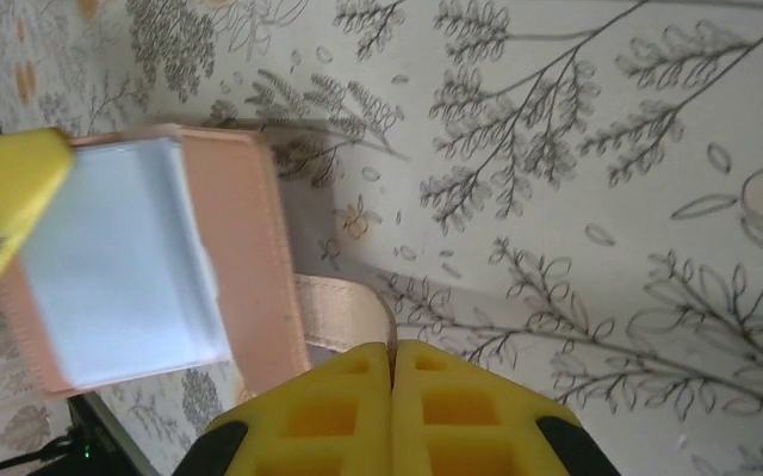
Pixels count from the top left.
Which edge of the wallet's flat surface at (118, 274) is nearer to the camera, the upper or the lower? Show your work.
Normal (right, down, forward): x=0.10, y=0.33, z=-0.94
Result: Upper
